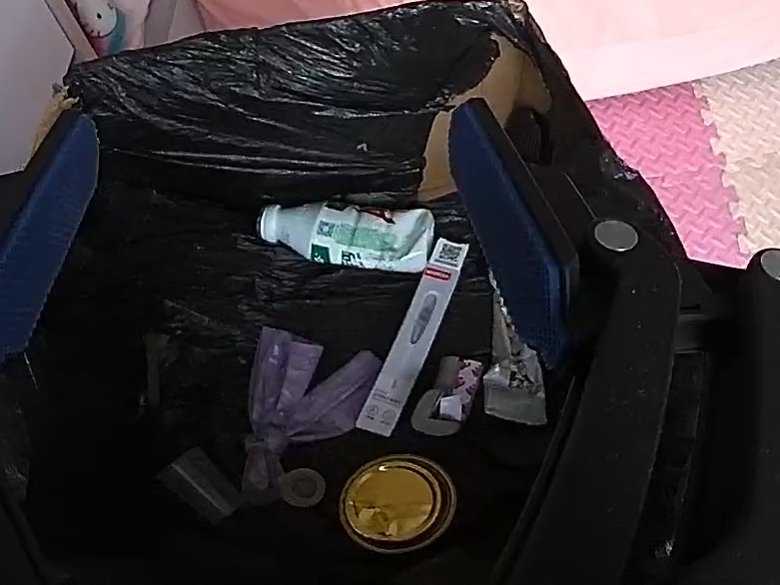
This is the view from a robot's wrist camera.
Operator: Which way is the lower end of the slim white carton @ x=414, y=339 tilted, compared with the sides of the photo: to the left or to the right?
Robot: Left.
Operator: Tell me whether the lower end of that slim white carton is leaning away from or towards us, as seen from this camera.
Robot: Towards.
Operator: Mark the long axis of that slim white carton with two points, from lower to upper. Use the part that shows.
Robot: x=370, y=433 and x=454, y=241
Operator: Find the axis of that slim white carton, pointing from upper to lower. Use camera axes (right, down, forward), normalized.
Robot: x=-0.36, y=0.90, z=-0.24
